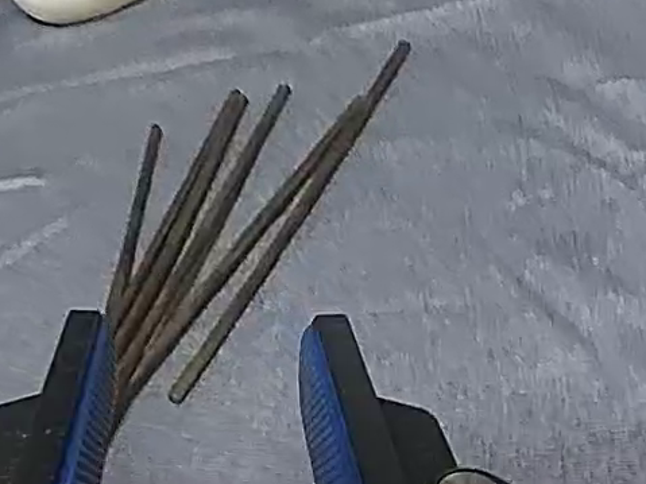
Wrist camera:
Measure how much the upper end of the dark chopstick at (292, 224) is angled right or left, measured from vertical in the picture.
right by 33°
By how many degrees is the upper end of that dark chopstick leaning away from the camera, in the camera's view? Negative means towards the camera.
41
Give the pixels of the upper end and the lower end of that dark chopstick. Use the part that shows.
(406, 42) and (173, 402)
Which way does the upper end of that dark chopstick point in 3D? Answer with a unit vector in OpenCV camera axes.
[0.41, -0.68, 0.62]
